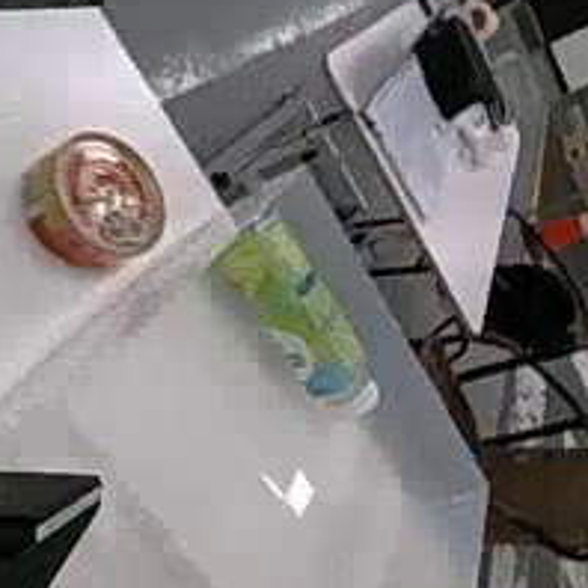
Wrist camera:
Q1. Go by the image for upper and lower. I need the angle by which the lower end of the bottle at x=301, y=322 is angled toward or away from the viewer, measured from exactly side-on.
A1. away by 28 degrees

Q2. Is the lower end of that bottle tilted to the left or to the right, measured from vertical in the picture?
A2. right

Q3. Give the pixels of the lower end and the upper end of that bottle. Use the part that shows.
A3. x=363, y=414 and x=240, y=229

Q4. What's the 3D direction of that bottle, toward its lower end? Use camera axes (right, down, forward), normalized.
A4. x=0.49, y=0.77, z=0.41

